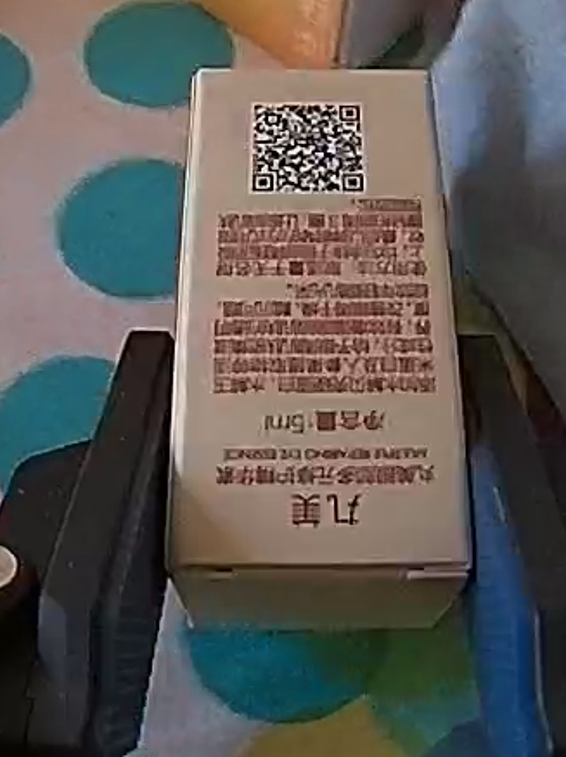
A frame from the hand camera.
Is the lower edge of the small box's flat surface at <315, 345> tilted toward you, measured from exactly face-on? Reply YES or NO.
YES
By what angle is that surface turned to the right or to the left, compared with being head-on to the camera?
1° to the left.
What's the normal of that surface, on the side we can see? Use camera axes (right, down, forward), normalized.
x=-0.05, y=-0.41, z=-0.91
